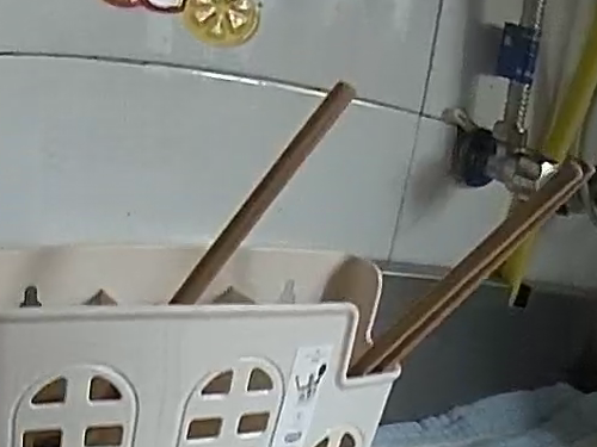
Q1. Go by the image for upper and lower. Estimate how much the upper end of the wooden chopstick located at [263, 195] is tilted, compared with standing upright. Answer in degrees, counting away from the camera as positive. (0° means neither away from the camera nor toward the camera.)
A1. 8

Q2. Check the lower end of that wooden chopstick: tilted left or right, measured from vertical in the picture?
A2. left

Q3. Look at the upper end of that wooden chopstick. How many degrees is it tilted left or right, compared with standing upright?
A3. right by 26°

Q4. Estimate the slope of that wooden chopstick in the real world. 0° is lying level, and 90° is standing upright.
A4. 63°

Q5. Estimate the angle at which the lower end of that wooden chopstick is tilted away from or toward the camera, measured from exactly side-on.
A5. away by 1°

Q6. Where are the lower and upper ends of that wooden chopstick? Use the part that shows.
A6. [179, 308] and [349, 84]

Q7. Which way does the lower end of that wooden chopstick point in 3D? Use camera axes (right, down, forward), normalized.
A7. x=-0.61, y=0.80, z=0.03

